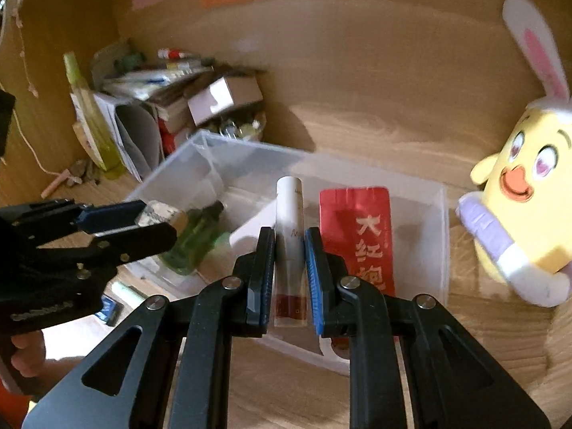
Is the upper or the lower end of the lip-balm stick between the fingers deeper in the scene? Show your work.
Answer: Ends: upper 288,176; lower 292,326
Axis, lower to upper (right, down, forward): x=-0.02, y=-0.89, z=0.46
Result: upper
